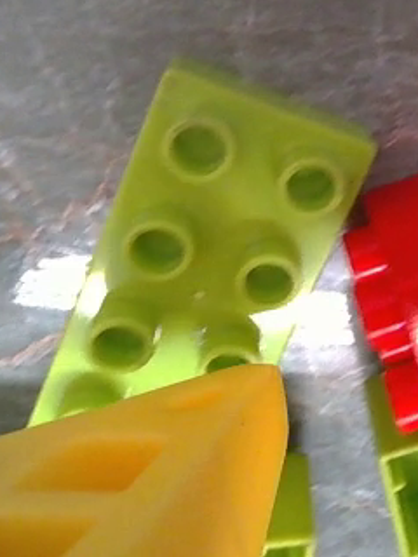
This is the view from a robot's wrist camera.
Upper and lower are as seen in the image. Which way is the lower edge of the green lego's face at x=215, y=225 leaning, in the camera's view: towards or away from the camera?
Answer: away
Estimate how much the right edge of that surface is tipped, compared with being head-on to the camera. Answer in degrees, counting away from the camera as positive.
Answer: -4
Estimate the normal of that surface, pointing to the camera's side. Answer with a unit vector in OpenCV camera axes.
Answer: [-0.07, 0.46, -0.88]
